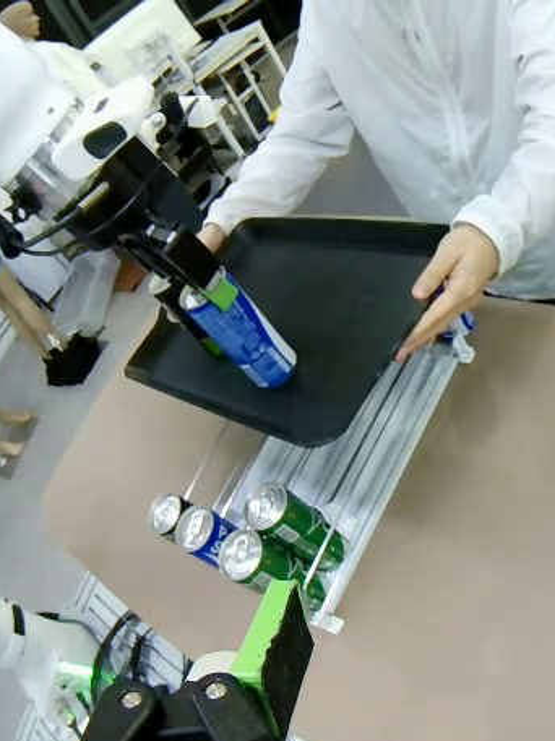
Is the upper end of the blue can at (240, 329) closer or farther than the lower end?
Closer
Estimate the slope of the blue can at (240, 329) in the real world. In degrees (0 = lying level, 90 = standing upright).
85°
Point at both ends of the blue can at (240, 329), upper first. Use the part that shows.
(194, 279) and (287, 379)
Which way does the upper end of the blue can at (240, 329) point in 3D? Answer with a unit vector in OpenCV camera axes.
[-0.50, -0.51, -0.70]
